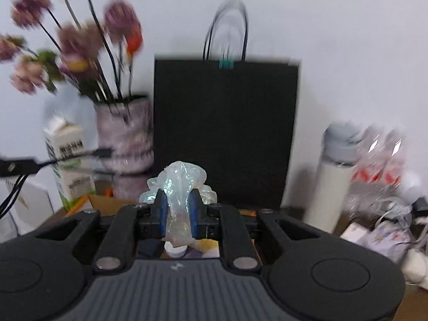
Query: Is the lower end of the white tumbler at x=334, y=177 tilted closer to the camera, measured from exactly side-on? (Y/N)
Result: N
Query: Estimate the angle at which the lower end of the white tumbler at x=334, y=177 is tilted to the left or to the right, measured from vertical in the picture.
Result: 14 degrees to the left
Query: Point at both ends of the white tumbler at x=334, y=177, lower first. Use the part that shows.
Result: x=318, y=229 and x=345, y=123
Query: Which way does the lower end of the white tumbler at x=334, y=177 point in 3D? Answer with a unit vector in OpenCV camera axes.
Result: [-0.03, 0.92, 0.40]
